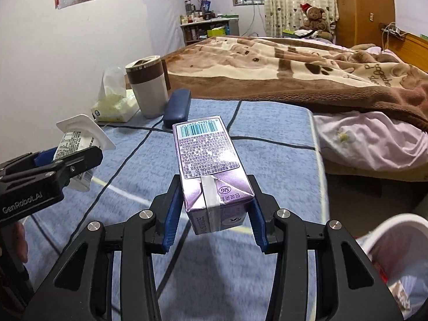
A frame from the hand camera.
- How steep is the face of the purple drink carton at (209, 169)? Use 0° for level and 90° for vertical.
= 10 deg.
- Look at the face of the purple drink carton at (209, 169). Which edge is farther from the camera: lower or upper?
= The upper edge.
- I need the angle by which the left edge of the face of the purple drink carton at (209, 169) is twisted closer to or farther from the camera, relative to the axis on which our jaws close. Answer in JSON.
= {"direction": "farther", "degrees": 6}
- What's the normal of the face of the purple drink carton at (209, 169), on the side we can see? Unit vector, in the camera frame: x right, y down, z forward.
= x=-0.09, y=-0.56, z=-0.82
